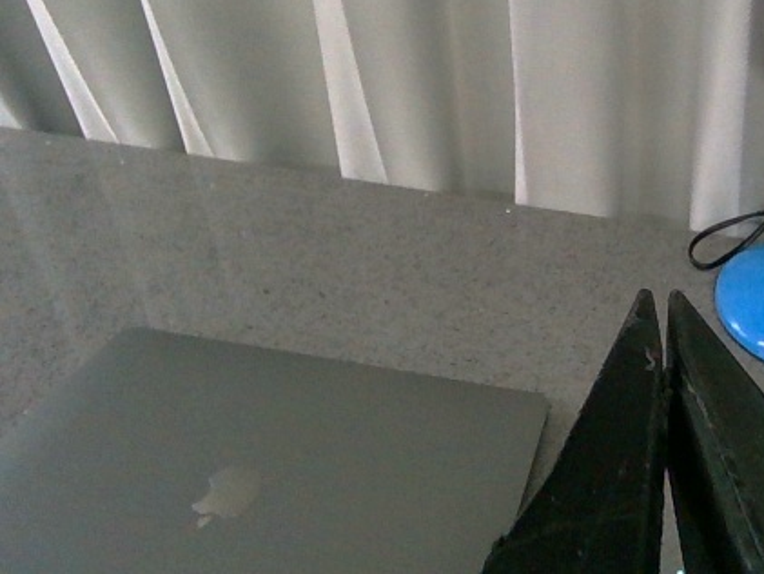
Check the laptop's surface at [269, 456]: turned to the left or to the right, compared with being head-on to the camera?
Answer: left
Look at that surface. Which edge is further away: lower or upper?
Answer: upper
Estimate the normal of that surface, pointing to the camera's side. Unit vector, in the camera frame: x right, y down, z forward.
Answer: (-0.15, -0.77, -0.62)
